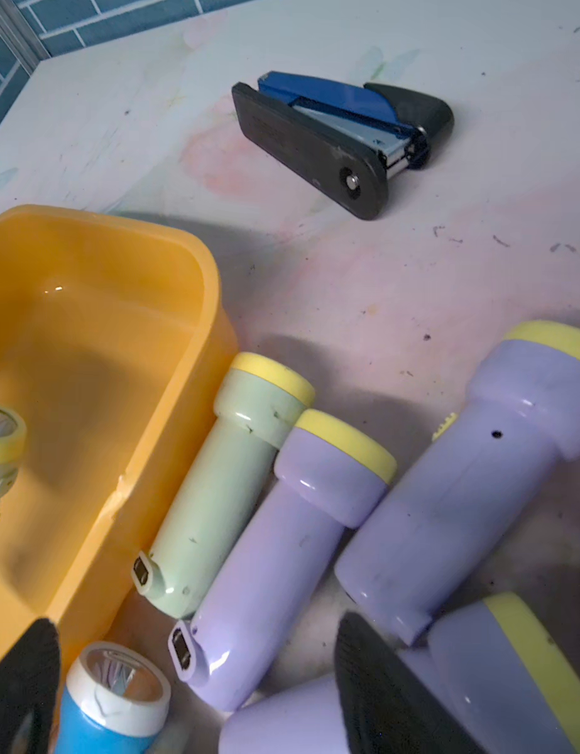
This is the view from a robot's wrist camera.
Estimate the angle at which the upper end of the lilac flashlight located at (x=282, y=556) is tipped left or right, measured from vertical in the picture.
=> 29° right
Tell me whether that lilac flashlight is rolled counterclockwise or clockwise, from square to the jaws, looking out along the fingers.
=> clockwise
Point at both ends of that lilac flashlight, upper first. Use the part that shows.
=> (x=354, y=428) and (x=201, y=699)
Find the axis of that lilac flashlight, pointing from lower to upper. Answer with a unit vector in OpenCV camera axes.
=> (0.50, -0.85, 0.18)
